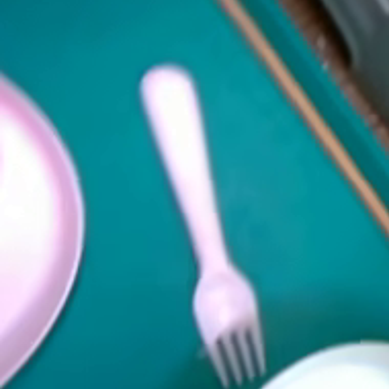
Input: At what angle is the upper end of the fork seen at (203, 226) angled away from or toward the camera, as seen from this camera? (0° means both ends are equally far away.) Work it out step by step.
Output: Ends: upper (159, 66); lower (247, 381)
Axis, lower to upper (right, down, forward): x=-0.23, y=-0.96, z=0.15
Result: Away by 7°
